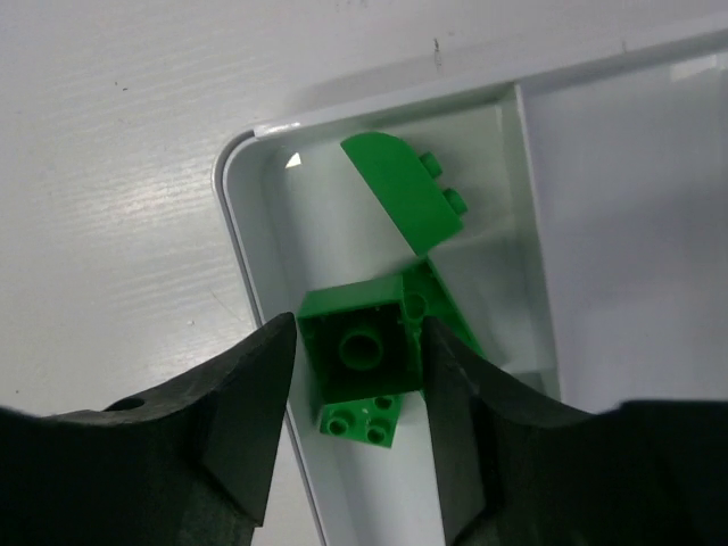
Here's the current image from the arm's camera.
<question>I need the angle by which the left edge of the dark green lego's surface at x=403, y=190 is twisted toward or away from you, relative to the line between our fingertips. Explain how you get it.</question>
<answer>Normal (right, down, forward): (-0.09, 0.24, -0.97)
Line between the fingertips: (1.00, 0.00, -0.03)
Result: 3° away</answer>
